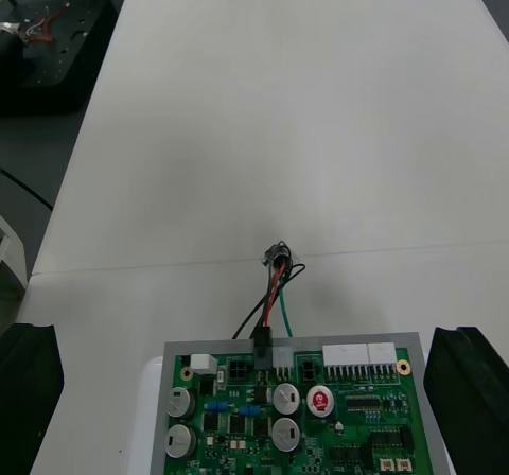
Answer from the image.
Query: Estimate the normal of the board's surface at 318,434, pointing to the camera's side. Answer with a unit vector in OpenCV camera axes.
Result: (-0.20, -0.37, -0.91)
